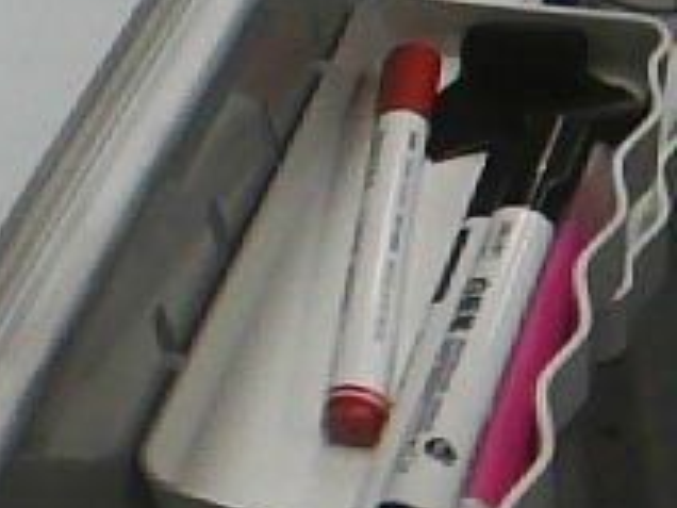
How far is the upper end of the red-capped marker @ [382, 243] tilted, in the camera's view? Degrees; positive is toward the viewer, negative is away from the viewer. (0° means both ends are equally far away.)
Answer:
-43
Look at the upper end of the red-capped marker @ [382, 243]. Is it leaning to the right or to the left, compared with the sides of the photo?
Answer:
To the right
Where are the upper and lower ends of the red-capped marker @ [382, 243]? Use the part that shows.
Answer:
[413, 42] and [351, 445]
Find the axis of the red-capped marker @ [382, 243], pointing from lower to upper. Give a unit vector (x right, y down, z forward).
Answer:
x=0.13, y=-0.74, z=0.66
